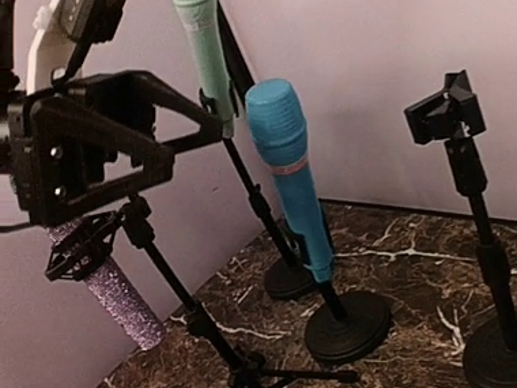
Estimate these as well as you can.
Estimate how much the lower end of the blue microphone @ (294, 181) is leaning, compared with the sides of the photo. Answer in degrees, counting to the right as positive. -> 17
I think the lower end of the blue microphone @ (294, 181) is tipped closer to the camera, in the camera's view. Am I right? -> No.
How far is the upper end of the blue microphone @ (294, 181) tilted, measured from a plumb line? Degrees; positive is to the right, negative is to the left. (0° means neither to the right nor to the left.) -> 7
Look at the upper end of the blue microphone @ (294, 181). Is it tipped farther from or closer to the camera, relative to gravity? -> Closer.
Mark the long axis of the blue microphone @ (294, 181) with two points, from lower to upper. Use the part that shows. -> (326, 282) and (265, 80)
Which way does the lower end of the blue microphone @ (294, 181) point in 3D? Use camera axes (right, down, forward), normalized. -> (0.29, 0.71, 0.64)
